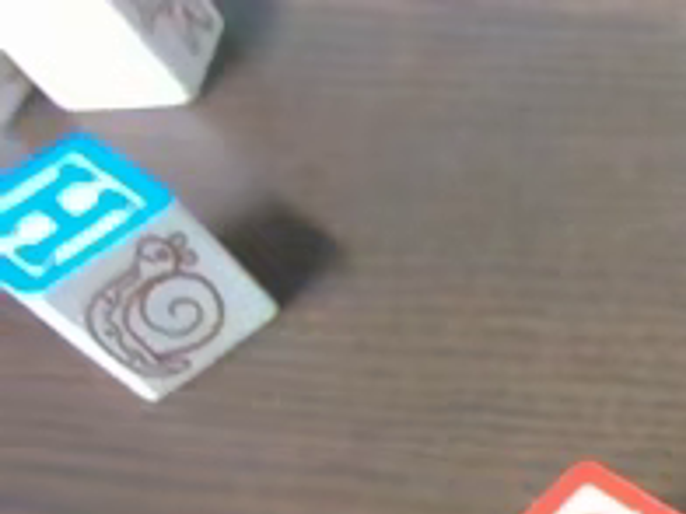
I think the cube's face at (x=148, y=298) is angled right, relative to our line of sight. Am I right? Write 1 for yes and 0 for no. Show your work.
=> Normal (right, down, forward): (0.51, 0.37, -0.77)
Result: 1
